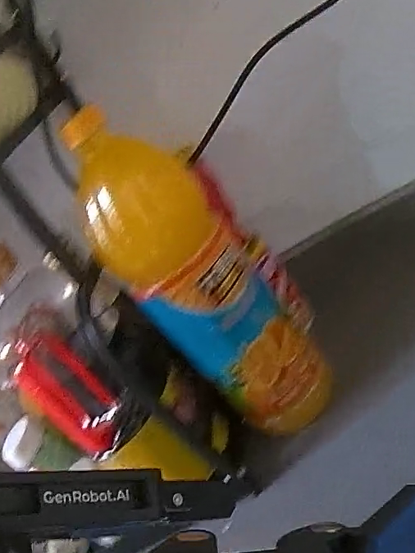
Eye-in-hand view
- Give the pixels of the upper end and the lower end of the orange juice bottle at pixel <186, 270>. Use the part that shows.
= <79, 110> and <310, 421>
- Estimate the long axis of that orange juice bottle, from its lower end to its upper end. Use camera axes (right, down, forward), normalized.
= [-0.60, -0.74, -0.30]
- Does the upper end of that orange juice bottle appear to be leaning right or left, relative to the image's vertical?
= left
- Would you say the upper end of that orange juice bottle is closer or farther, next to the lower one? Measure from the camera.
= closer
